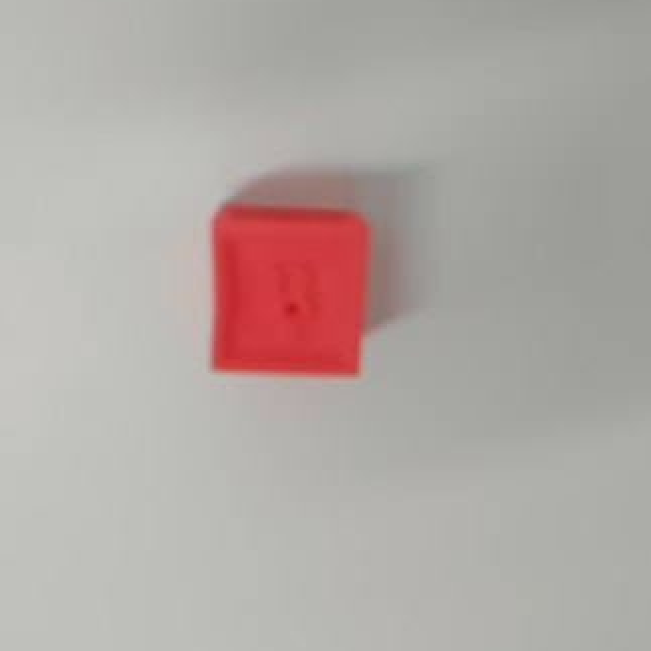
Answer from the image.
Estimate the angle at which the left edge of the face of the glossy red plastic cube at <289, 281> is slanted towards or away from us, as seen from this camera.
0°
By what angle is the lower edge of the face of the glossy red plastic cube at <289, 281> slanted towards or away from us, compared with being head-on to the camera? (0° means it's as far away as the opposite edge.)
away by 7°
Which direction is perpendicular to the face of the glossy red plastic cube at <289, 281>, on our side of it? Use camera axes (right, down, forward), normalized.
x=0.04, y=0.17, z=-0.98
